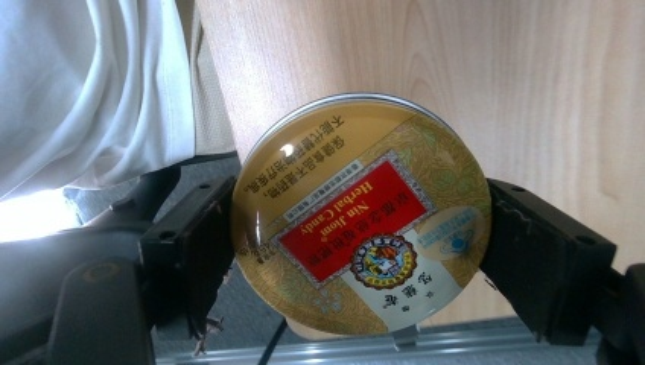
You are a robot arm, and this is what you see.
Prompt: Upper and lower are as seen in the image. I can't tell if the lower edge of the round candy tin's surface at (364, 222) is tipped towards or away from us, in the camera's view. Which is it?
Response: Away from us

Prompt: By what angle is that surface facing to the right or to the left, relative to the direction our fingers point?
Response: To the left by 2 degrees

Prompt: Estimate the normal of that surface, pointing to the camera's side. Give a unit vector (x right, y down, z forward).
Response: [-0.03, 0.29, -0.96]

